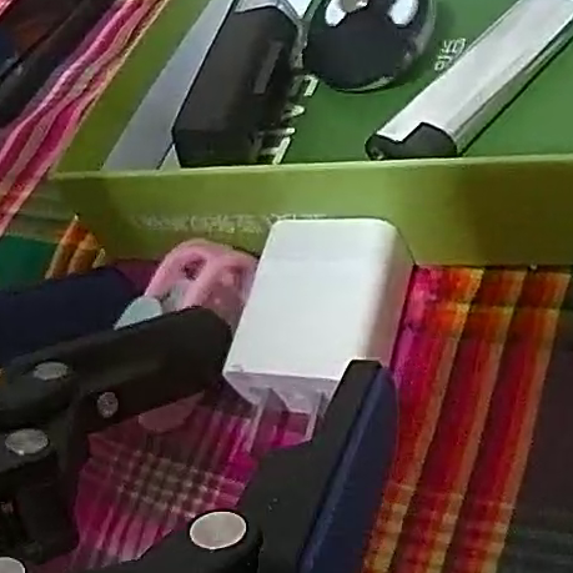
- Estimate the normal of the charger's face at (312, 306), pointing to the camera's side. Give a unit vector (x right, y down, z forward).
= x=-0.40, y=-0.52, z=-0.75
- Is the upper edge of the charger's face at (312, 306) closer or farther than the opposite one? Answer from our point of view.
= Farther.
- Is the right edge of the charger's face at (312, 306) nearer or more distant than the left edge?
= Nearer.
